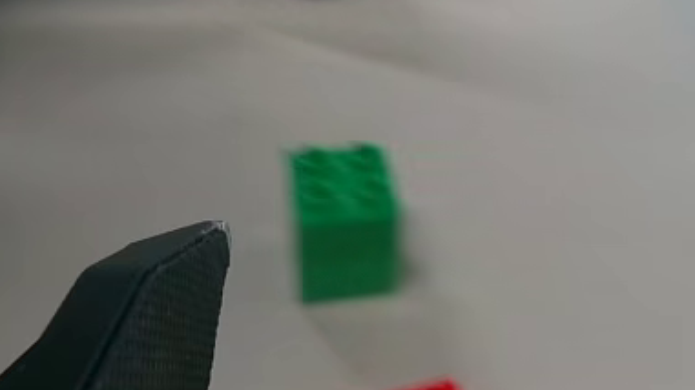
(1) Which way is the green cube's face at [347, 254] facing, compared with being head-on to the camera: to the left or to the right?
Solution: Right
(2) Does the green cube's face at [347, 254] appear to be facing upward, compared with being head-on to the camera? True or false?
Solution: False
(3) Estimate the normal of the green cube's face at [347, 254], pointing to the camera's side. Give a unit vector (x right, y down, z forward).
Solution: x=0.17, y=0.66, z=-0.73
